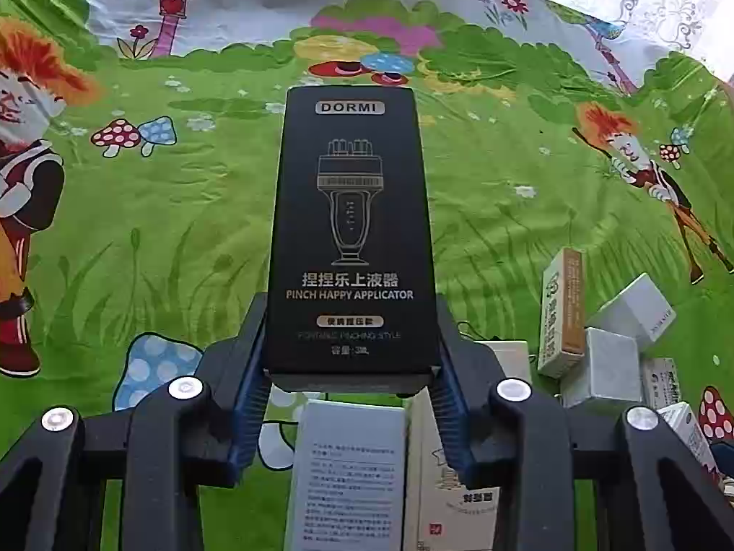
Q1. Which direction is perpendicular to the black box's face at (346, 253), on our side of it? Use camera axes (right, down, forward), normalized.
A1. [0.05, -0.31, -0.95]

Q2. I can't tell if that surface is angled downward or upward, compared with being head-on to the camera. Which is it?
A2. upward

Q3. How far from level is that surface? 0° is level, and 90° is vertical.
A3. 19°

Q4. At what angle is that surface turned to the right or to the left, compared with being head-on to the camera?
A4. 0°

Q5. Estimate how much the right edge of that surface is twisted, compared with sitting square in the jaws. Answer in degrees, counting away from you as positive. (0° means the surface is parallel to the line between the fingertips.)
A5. 0

